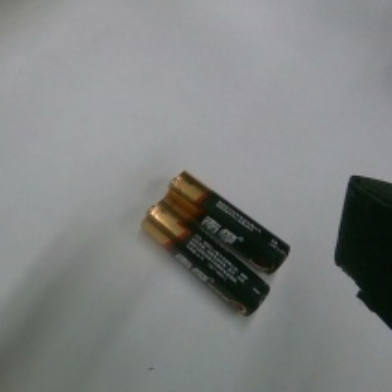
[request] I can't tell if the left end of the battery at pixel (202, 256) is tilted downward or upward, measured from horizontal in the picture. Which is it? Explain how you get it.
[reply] Ends: left (149, 212); right (259, 304)
Result: upward
